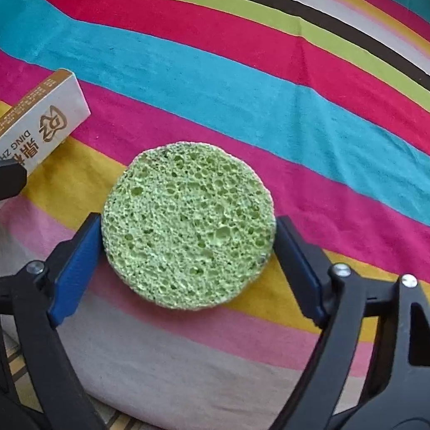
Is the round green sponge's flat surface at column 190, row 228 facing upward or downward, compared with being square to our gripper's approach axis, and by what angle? 43° up.
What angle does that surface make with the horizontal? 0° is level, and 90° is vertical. 2°.
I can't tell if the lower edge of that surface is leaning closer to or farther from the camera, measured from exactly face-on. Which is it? Closer.
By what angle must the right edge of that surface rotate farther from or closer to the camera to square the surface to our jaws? Turn it 1° closer to the camera.
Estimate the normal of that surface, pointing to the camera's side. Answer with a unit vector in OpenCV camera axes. [0.10, -0.23, -0.97]
